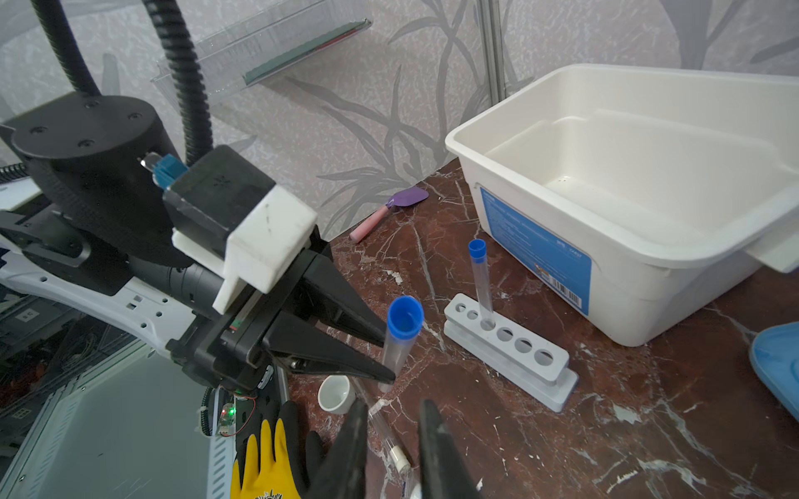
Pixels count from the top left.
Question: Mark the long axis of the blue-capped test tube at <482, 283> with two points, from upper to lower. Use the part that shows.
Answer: <476, 238> and <488, 330>

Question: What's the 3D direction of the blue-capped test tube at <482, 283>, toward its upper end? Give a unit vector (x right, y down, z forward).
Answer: [-0.28, -0.73, -0.63]

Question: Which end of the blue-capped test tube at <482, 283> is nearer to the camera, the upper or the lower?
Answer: upper

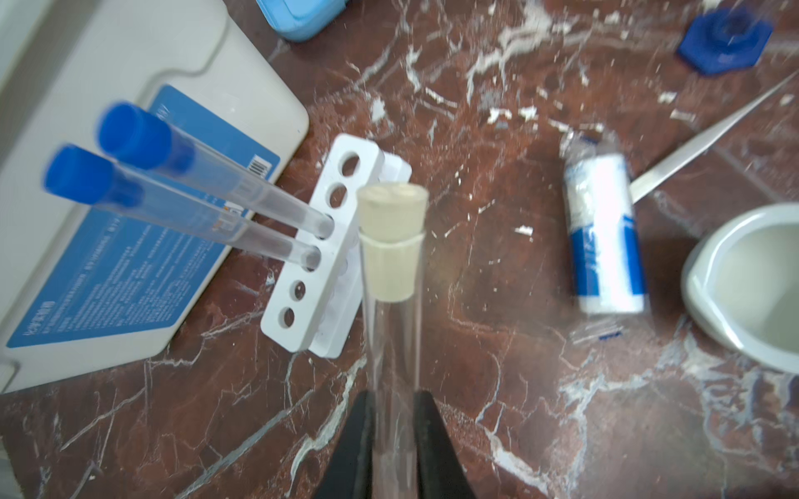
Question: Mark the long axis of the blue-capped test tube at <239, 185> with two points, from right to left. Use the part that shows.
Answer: <332, 230> and <101, 119>

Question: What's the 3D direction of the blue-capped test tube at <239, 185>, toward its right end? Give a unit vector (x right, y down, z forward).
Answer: [0.21, 0.13, 0.97]

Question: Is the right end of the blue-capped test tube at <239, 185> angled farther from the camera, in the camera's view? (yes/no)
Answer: yes

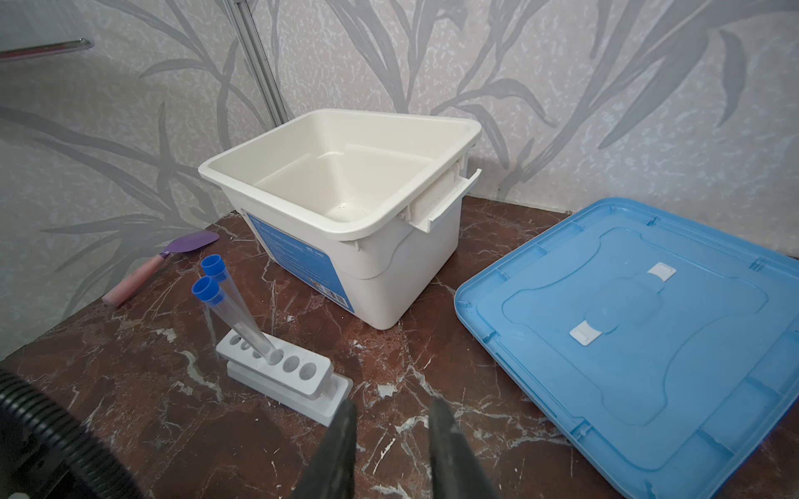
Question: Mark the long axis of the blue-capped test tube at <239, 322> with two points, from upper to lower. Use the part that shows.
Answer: <198, 280> and <278, 361>

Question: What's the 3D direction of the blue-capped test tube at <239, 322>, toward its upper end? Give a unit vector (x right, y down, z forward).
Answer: [-0.15, -0.69, -0.70]

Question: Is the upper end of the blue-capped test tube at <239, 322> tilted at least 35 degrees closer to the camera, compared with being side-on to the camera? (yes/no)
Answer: yes

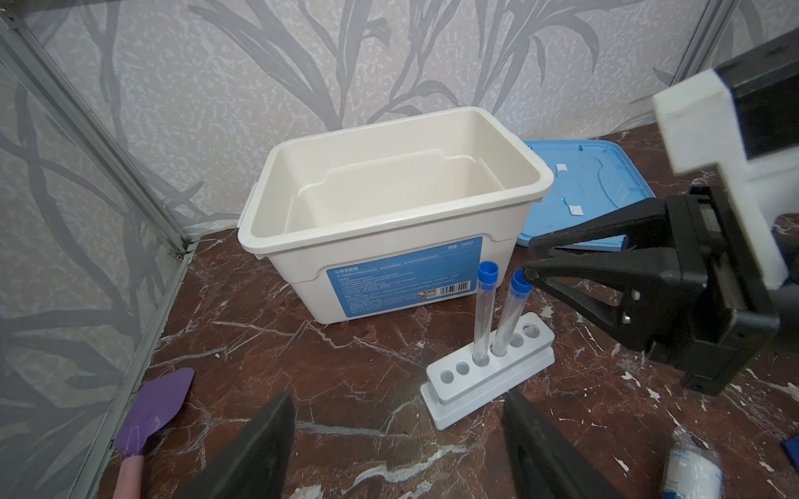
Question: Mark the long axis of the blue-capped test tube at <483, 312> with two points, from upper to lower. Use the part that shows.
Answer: <488, 260> and <479, 366>

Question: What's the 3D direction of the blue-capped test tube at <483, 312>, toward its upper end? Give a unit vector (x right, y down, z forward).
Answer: [-0.13, -0.76, -0.63]

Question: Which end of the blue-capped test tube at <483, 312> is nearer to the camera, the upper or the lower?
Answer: upper

